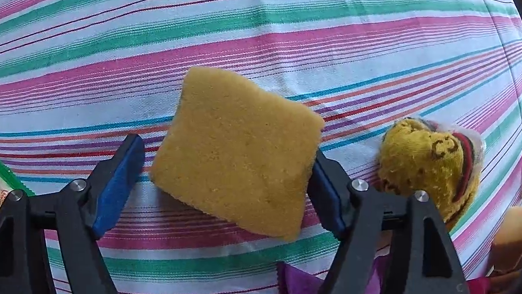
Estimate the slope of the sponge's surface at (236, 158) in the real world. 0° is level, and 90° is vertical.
5 degrees

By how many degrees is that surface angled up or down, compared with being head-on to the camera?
5 degrees down

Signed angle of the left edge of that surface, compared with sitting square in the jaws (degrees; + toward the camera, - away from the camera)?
-2

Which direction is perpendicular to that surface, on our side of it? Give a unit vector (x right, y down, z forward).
[0.14, 0.04, -0.99]

